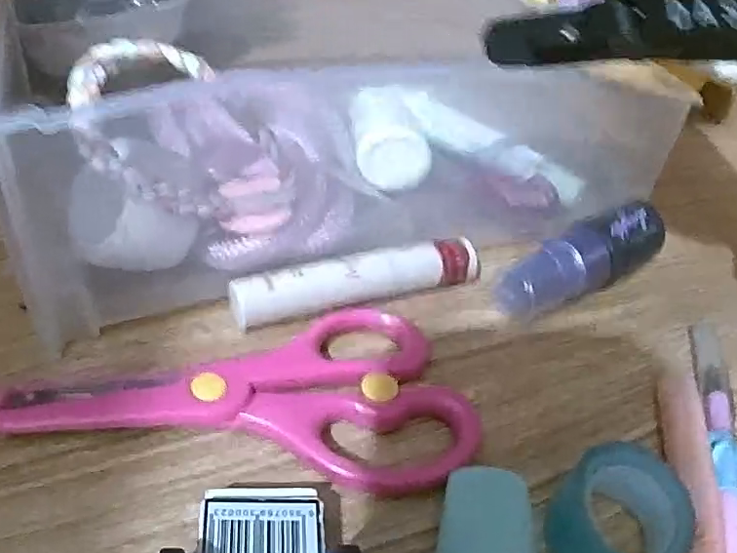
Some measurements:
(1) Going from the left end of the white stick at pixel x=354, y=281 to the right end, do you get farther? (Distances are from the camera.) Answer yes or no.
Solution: Yes
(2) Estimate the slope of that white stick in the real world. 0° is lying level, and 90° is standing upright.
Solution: 0°
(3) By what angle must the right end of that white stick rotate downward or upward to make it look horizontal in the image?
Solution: Turn it 12° down
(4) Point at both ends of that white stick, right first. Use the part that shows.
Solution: x=479, y=257 and x=230, y=309
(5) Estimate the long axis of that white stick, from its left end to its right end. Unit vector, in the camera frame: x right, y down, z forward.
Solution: (0.89, -0.19, 0.42)
